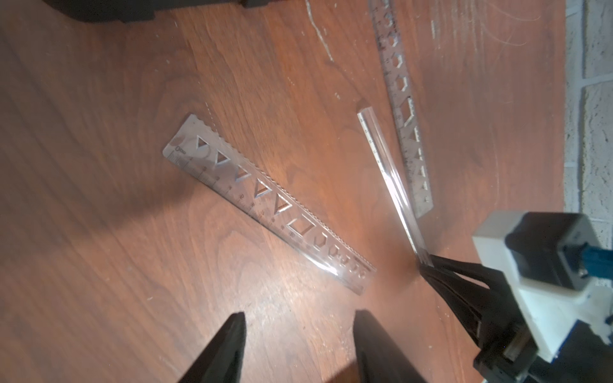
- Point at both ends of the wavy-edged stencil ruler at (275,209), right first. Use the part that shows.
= (368,283) and (177,131)
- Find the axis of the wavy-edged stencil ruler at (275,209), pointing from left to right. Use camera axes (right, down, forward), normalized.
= (0.70, 0.59, 0.40)
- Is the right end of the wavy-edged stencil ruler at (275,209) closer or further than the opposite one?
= Further.
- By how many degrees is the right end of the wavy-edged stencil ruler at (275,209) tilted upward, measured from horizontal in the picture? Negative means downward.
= -39
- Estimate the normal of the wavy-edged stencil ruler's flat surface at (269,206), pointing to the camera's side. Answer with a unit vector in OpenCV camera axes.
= (0.43, 0.10, -0.90)
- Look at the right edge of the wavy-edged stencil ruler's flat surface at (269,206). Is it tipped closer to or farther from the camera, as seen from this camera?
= Farther.
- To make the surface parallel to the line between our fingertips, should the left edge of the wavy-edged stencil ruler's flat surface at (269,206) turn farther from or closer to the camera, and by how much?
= Turn it 25° farther from the camera.
